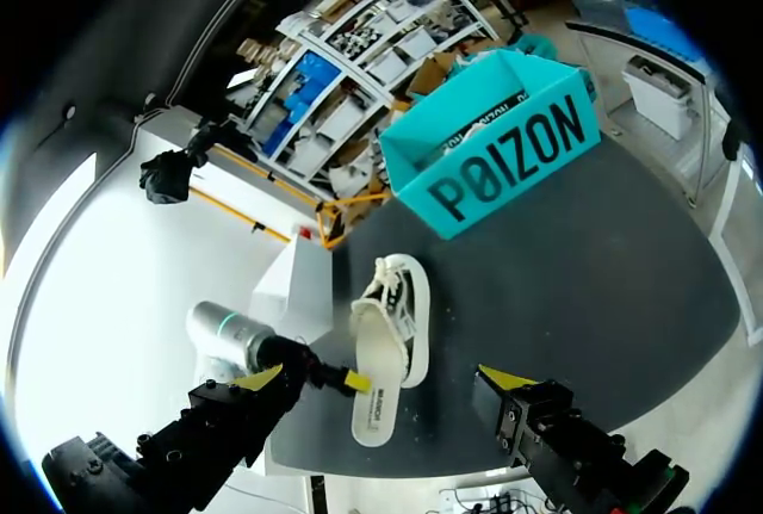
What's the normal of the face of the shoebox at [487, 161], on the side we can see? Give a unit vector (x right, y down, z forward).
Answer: [0.06, 0.74, -0.67]
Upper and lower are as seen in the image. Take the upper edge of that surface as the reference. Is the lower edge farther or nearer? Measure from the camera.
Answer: Farther
